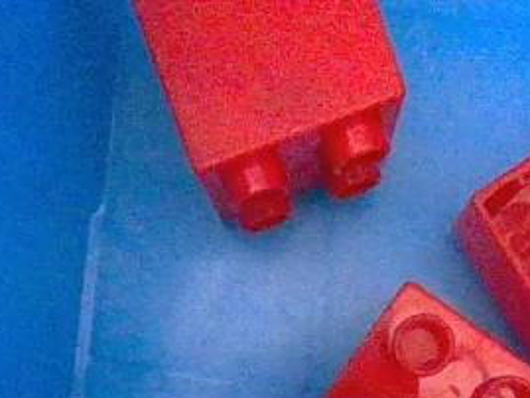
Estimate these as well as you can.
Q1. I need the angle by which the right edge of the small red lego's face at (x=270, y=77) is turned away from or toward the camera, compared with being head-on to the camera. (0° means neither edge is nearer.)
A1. toward by 3°

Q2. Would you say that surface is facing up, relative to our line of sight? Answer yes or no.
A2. yes

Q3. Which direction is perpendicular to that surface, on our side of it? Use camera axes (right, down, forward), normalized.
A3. [-0.06, -0.20, -0.98]

